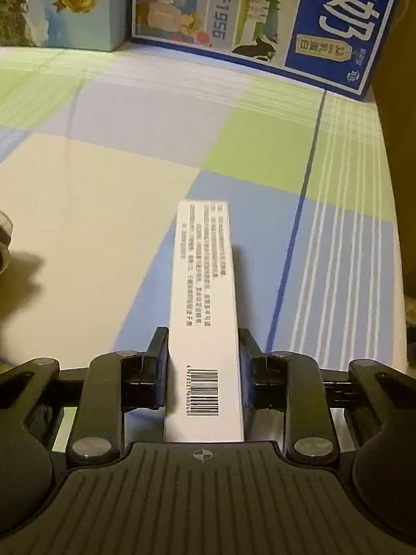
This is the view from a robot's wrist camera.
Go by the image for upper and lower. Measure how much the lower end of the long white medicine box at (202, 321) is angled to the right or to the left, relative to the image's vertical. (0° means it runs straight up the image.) 0 deg
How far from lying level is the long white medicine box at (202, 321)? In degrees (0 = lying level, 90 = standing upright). 7 deg
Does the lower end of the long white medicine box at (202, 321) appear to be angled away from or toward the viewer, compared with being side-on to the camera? Toward
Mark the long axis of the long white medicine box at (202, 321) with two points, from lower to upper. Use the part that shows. (202, 442) and (202, 199)
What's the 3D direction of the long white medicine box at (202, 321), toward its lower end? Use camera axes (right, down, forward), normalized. [0.01, 0.76, -0.64]
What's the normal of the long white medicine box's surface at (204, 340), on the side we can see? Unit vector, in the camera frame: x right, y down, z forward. [0.01, -0.64, -0.76]
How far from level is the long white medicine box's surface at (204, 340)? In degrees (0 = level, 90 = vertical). 9 deg
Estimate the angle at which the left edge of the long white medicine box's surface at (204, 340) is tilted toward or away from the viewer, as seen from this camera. 0 deg
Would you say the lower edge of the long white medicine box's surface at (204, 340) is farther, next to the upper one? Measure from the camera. No
